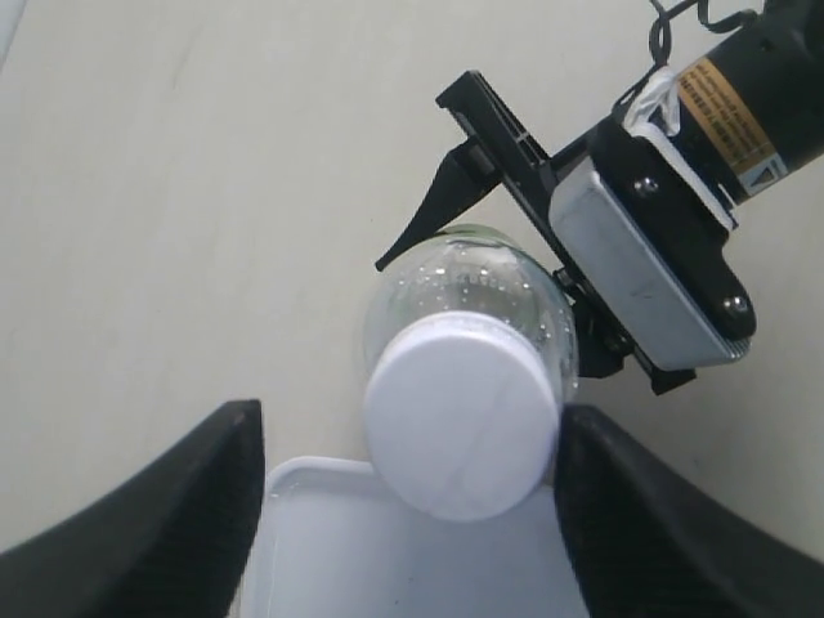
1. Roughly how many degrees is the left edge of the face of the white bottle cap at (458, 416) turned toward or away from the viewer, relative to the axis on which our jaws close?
Away by 12 deg.
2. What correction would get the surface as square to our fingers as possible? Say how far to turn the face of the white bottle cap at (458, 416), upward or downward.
Turn it down by 20 deg.
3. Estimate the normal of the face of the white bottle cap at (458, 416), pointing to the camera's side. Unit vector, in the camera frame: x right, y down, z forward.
x=-0.21, y=0.05, z=-0.98
